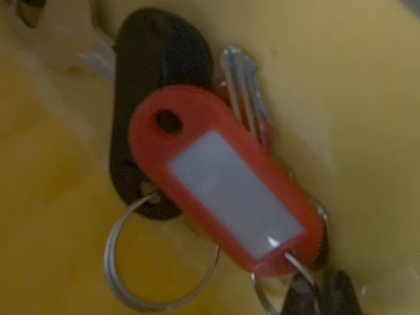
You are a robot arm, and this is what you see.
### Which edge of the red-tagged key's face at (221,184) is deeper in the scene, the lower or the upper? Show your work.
Normal (right, down, forward): [-0.32, 0.50, -0.81]
Result: lower

